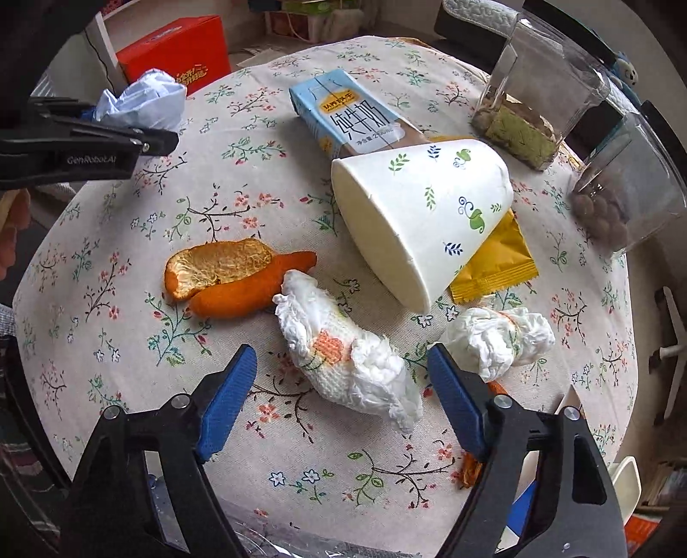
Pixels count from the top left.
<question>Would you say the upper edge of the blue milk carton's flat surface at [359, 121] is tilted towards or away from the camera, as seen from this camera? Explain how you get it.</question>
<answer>Normal (right, down, forward): x=-0.19, y=-0.27, z=-0.94
Result: away from the camera</answer>
